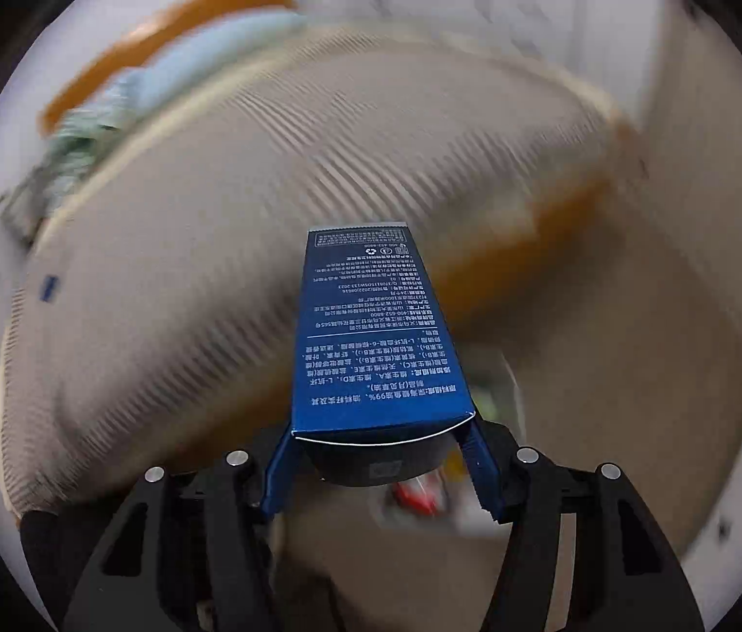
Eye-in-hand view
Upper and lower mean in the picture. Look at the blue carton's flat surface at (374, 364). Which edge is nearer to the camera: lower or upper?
the lower edge
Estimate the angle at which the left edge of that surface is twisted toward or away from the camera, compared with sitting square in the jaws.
away from the camera by 2 degrees
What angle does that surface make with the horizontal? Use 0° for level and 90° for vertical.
18 degrees
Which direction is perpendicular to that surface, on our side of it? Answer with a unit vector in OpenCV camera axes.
[-0.06, -0.69, -0.72]
